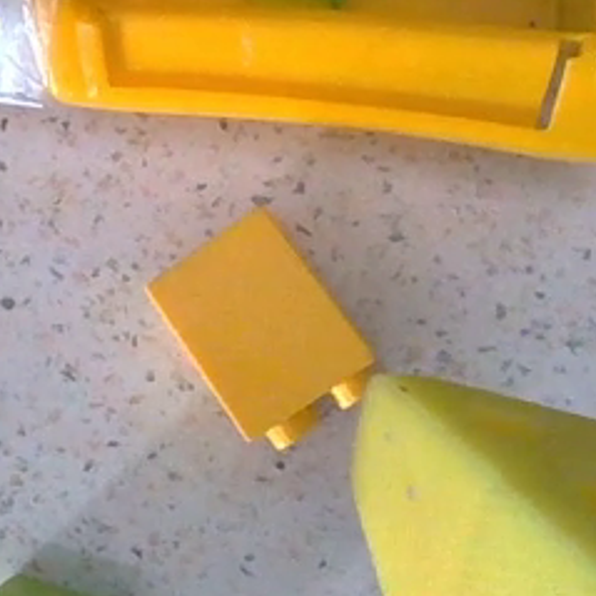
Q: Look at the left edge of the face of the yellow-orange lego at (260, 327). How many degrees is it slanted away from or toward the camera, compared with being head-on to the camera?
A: 4 deg away from the camera
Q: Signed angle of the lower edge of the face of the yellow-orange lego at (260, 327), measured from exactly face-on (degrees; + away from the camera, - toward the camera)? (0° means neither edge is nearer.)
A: -3
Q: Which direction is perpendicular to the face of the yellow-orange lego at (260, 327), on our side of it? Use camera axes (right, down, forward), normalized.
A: x=-0.03, y=-0.09, z=-1.00
